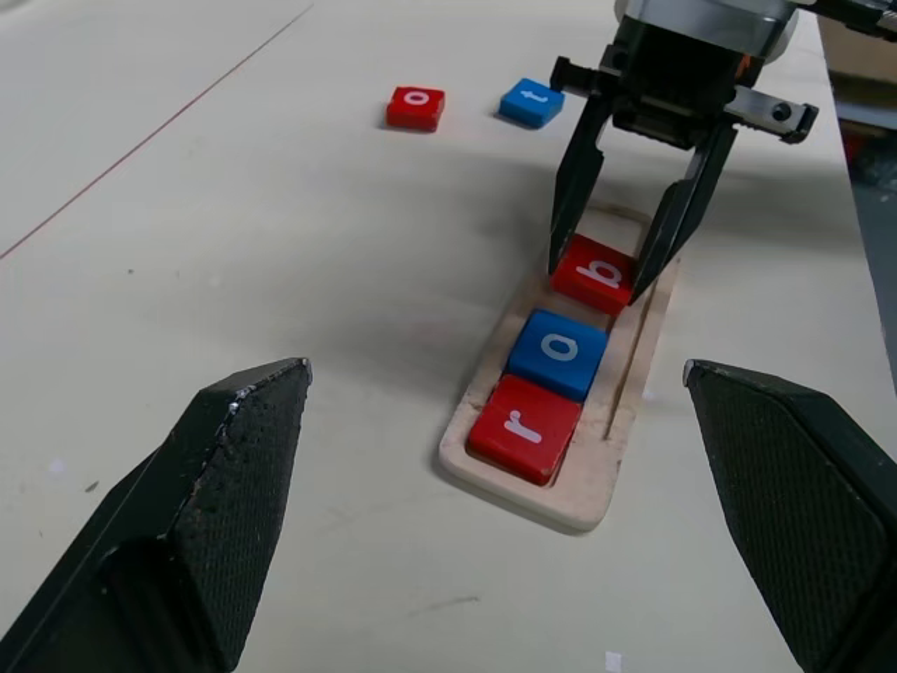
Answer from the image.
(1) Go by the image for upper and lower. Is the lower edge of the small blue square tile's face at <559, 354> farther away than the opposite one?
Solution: no
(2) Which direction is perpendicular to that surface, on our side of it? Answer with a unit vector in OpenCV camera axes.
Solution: (0.02, -0.62, -0.78)
